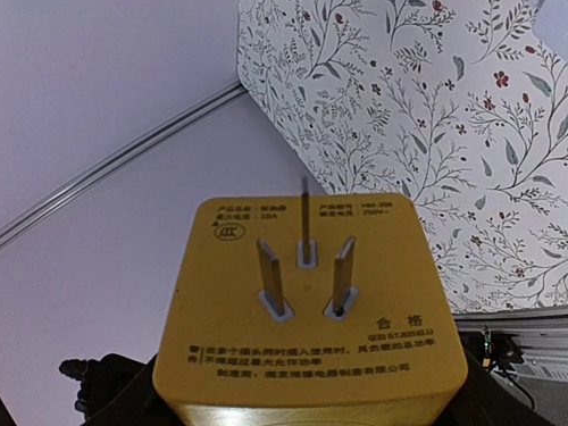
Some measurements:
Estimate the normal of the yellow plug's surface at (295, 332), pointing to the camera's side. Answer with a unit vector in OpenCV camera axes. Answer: (-0.04, -0.72, -0.69)
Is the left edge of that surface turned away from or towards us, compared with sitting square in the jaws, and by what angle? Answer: towards us by 1 degree
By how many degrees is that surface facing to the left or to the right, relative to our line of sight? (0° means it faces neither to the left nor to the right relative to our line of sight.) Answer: to the left by 1 degree
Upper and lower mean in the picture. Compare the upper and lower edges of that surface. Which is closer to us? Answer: the lower edge
